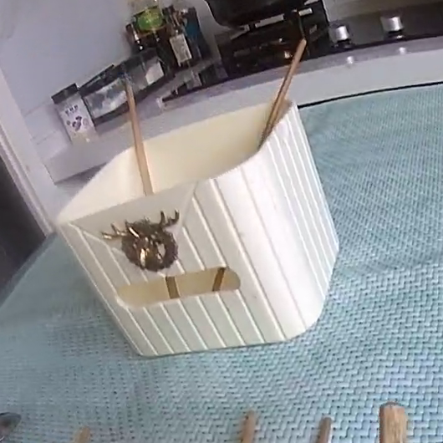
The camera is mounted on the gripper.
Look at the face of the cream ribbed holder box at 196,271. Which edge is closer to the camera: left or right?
the right edge
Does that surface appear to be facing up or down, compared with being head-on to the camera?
down
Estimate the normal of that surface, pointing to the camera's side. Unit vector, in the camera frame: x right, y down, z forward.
[-0.31, 0.54, -0.78]
